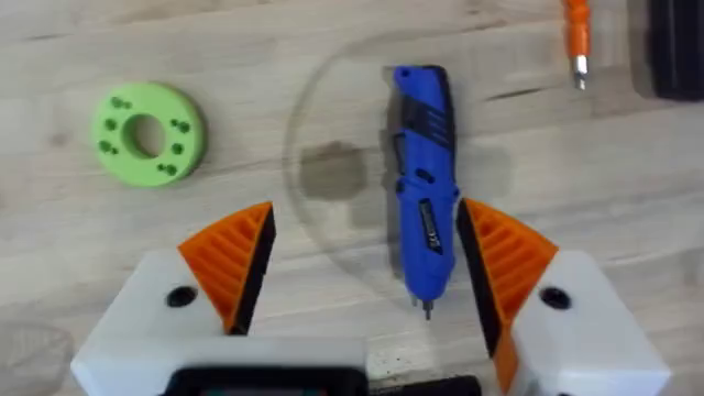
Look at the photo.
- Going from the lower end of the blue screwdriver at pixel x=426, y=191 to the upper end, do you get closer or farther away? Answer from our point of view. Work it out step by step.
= Ends: upper x=424, y=64; lower x=429, y=319
Axis, lower to upper (right, down, forward): [-0.05, -0.98, -0.17]
Result: Closer
